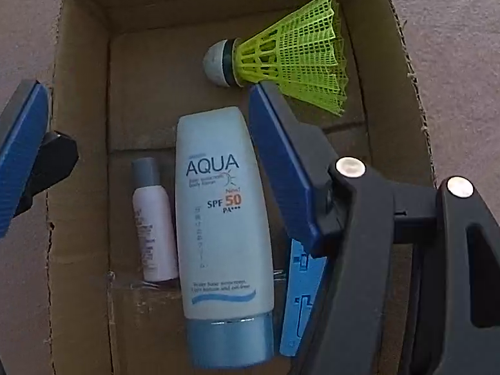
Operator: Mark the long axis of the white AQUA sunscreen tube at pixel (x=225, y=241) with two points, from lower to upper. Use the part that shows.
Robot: (x=232, y=369) and (x=212, y=109)
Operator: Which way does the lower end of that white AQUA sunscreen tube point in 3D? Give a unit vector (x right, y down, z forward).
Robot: [0.14, 0.98, -0.13]
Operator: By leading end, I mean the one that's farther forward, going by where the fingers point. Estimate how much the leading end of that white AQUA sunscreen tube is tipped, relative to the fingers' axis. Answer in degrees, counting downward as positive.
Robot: -37
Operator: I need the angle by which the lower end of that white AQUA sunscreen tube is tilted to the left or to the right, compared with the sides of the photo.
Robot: Right by 5 degrees.
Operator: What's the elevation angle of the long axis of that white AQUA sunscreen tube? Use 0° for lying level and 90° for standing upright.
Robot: 6 degrees.
